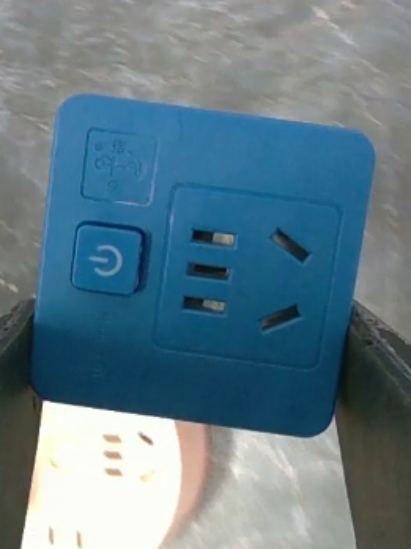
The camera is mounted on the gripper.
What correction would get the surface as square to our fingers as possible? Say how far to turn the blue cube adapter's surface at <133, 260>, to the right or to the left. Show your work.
Normal (right, down, forward): (-0.03, 0.19, -0.98)
Fingers: (-0.01, -0.81, 0.59)
Result: Turn it right by 3°.
